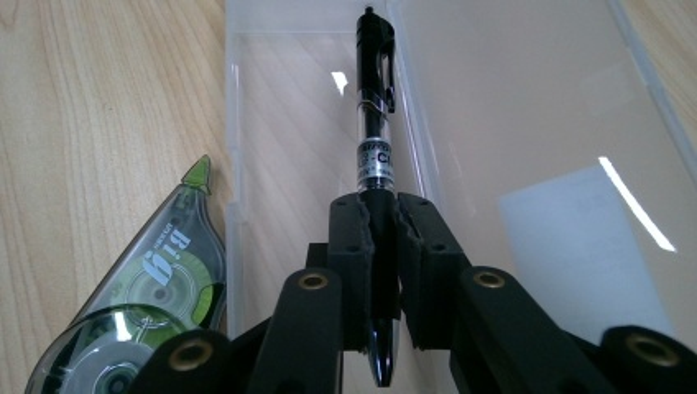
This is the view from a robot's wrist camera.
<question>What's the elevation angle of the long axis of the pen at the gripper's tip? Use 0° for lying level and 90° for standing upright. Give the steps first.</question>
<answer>Ends: upper (370, 7); lower (389, 386)
Axis, lower to upper (right, down, forward): (-0.02, -0.95, 0.31)
Up: (0.13, -0.34, -0.93)
Result: 2 degrees.</answer>
